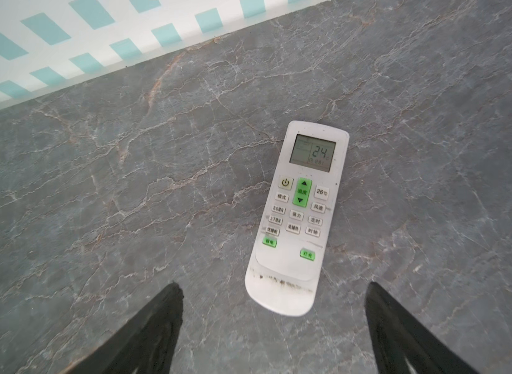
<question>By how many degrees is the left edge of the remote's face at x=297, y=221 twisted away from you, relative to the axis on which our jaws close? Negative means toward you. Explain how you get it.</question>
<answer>Normal (right, down, forward): [-0.22, -0.23, -0.95]
Line between the fingertips: [1.00, 0.00, -0.07]
Result: 8</answer>
